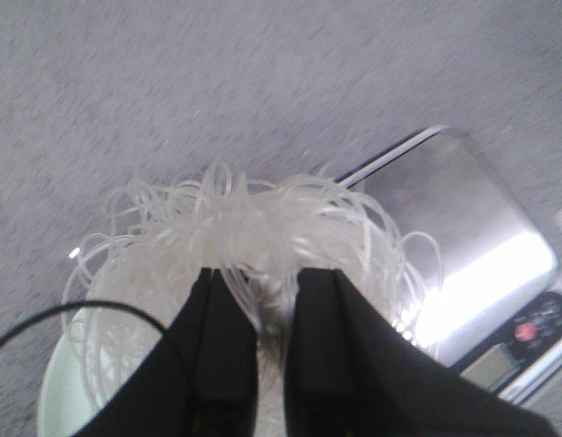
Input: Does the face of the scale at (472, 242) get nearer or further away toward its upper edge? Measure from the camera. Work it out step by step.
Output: Normal (right, down, forward): [0.21, -0.27, -0.94]
Result: further away
